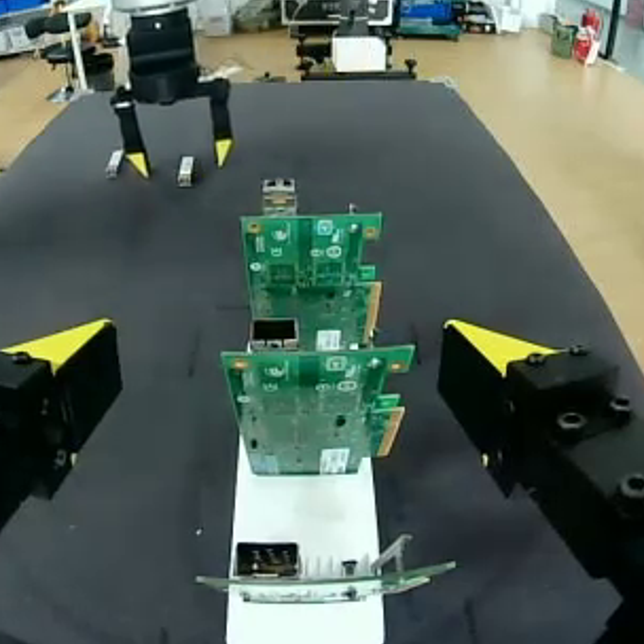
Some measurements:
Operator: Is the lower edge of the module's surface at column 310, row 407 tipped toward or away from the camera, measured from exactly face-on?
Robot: Away from the camera.
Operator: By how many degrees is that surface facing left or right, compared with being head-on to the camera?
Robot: Right by 4°.
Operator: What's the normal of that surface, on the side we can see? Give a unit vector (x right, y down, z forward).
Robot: x=0.05, y=0.76, z=-0.64
